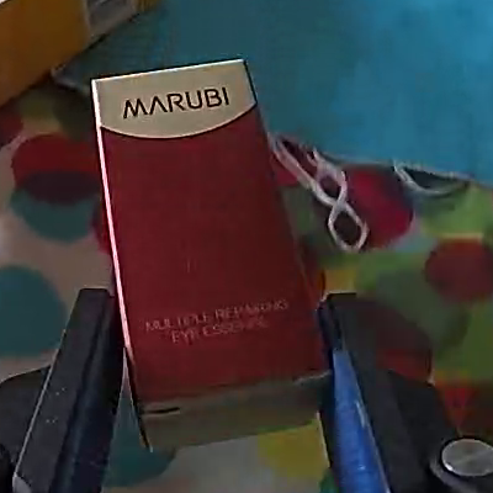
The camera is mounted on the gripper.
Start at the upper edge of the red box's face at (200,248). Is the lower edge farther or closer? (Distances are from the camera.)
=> Closer.
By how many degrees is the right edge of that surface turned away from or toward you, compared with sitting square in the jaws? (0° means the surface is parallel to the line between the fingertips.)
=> 0 degrees.
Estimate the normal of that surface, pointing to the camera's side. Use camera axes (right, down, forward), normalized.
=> (0.03, -0.50, -0.87)
